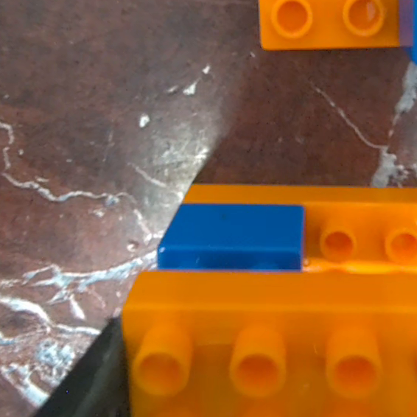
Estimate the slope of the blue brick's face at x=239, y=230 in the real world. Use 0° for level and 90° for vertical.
85°
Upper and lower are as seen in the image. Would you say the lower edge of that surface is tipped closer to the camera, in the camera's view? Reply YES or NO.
YES
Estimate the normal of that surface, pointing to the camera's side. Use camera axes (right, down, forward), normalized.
(-0.07, -0.85, -0.53)
